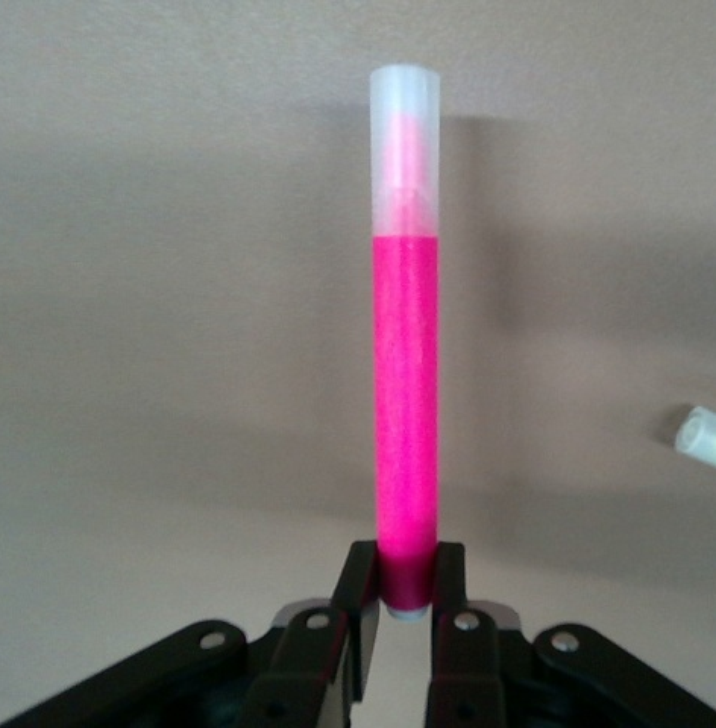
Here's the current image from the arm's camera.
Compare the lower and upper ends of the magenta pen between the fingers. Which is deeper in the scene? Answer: lower
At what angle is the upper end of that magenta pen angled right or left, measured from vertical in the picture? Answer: 0°
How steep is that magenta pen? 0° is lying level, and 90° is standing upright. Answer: 9°
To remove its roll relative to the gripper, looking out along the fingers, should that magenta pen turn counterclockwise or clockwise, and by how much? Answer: turn it counterclockwise by 2°
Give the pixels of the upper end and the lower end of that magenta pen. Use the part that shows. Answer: x=409, y=66 and x=406, y=615
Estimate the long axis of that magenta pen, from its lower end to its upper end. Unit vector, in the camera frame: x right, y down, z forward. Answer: (-0.01, -0.98, -0.19)
